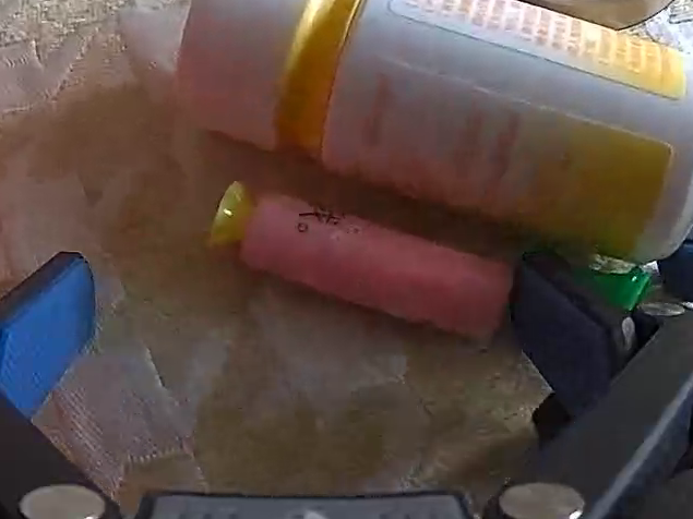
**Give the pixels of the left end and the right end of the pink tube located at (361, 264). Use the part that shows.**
(215, 215) and (508, 310)

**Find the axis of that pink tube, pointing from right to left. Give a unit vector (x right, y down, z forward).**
[-0.95, -0.32, 0.07]

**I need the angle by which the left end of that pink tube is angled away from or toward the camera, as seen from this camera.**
Away from the camera by 3 degrees.

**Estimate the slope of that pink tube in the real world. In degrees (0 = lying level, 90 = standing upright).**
0 degrees.

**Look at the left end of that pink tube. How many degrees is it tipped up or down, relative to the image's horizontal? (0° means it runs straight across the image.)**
Up by 18 degrees.

